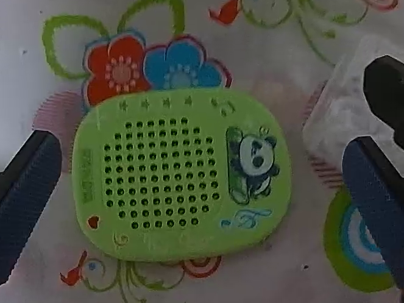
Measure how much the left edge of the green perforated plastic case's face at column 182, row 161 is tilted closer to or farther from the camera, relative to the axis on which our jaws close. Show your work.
Normal (right, down, forward): [0.04, -0.20, -0.98]
Line between the fingertips: [1.00, 0.00, 0.02]
Result: closer by 1 degree
